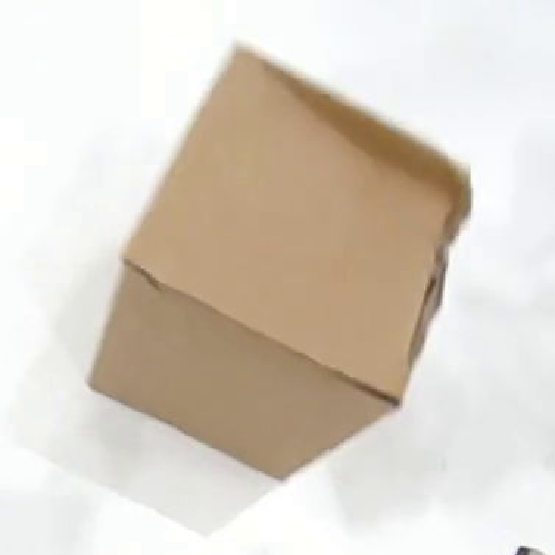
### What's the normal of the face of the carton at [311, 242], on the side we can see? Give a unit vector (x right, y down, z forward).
(0.39, -0.54, -0.75)

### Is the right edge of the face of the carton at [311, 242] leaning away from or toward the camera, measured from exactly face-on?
Away

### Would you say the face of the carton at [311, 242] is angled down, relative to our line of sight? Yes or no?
No

